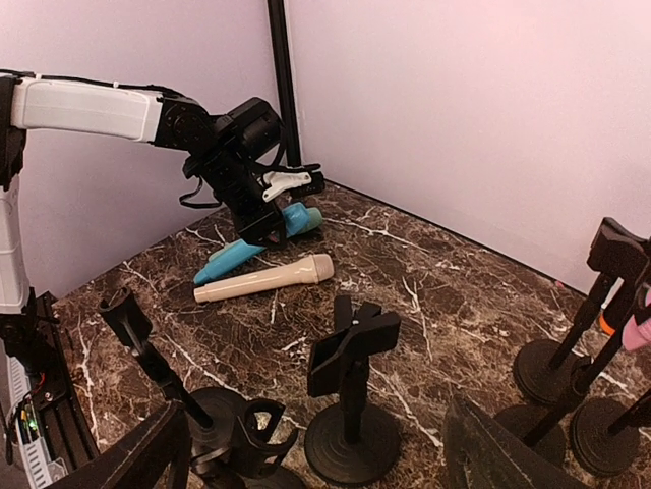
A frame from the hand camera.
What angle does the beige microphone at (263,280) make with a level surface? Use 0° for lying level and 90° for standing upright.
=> 4 degrees
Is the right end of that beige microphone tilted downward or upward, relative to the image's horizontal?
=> up
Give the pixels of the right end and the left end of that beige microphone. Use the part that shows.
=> (333,265) and (194,294)
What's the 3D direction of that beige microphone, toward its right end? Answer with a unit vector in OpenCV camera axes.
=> x=0.97, y=-0.21, z=0.07
